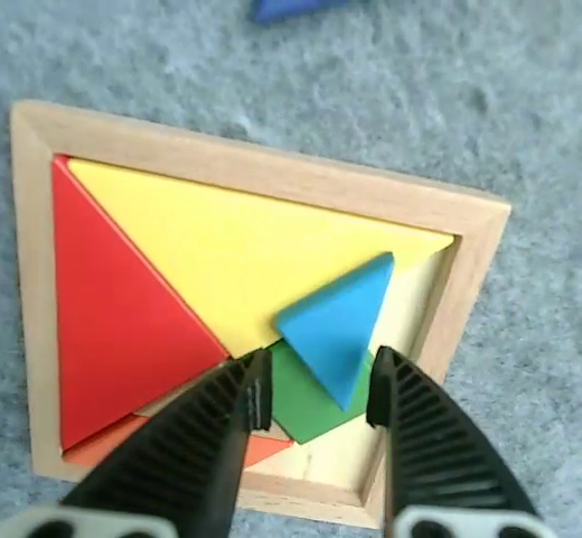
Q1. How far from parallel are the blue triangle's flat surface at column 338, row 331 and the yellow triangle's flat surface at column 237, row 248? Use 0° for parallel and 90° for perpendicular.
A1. 6 deg

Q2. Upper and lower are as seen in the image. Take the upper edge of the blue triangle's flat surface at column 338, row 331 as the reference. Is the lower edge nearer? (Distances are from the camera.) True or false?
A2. False

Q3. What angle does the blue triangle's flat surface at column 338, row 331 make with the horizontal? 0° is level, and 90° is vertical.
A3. 7 deg

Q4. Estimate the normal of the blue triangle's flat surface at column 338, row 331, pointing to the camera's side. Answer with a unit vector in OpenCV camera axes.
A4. [0.06, 0.45, -0.89]

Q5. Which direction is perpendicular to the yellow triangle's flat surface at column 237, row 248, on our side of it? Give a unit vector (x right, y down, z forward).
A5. [-0.04, 0.43, -0.90]

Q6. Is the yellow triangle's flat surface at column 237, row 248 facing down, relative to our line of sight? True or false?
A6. True

